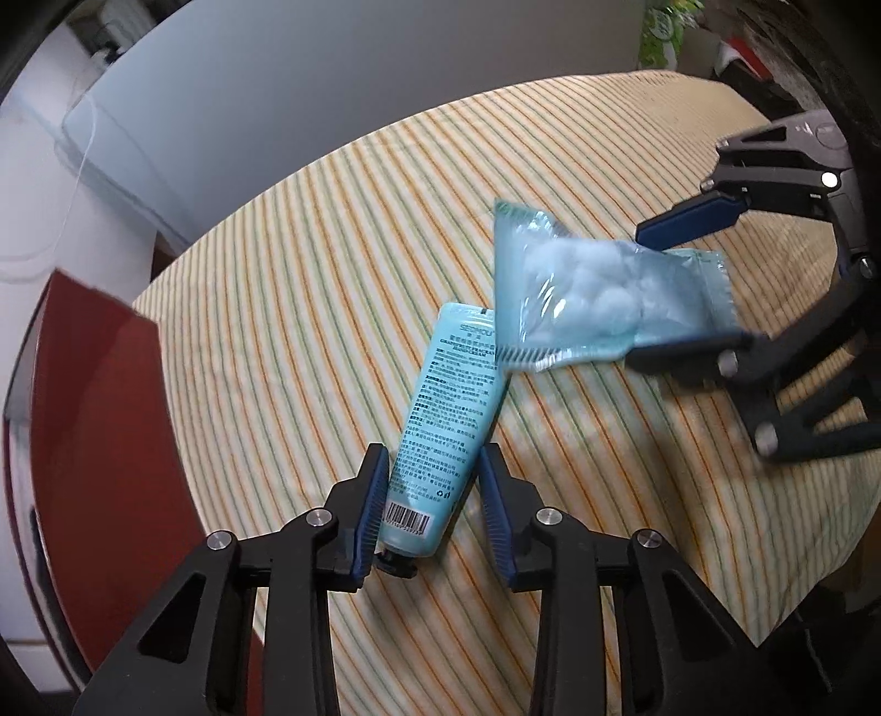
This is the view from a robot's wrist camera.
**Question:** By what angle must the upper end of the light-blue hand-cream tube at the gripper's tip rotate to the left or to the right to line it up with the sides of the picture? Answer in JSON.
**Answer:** {"turn": "left", "degrees": 17}

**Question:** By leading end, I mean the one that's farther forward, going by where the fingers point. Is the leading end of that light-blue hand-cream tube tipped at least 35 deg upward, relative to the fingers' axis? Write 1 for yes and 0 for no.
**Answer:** 1

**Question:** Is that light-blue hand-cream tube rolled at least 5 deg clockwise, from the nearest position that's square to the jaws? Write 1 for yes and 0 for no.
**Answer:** 1

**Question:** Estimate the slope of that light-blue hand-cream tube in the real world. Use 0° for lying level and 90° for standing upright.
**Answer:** 5 deg

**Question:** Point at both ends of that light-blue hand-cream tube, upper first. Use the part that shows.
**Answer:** (481, 307) and (396, 575)

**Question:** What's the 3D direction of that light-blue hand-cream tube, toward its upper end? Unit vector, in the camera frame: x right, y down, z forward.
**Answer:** [0.29, -0.90, 0.32]

